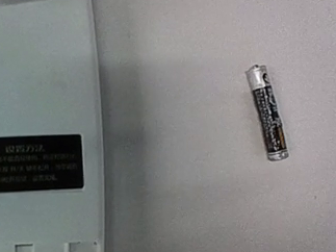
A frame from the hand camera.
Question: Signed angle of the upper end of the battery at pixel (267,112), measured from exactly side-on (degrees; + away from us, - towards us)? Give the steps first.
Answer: Ends: upper (253,65); lower (279,160)
Axis, lower to upper (right, down, forward): (-0.26, -0.96, 0.04)
Result: 0

